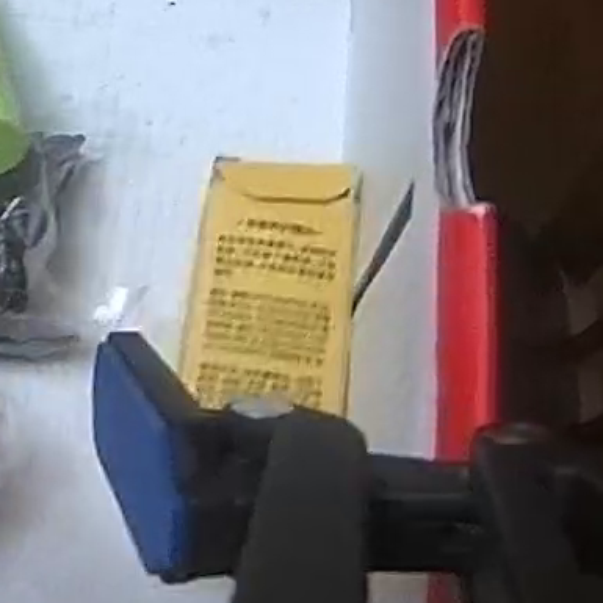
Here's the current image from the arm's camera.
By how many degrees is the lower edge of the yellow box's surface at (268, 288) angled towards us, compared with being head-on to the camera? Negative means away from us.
22

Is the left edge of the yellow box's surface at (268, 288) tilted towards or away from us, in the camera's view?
Towards

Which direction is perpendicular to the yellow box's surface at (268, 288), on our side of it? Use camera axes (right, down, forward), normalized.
(0.18, -0.36, -0.91)

